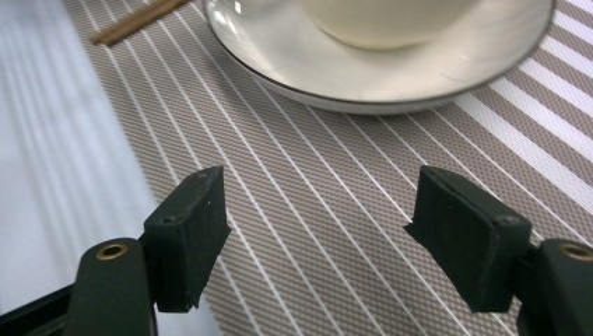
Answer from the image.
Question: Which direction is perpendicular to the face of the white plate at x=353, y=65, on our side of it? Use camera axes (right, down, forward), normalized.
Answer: (-0.07, -0.46, -0.89)

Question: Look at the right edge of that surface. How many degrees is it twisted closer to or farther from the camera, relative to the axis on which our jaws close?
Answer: 5 deg closer to the camera.

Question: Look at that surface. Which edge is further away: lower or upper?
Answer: The upper edge.

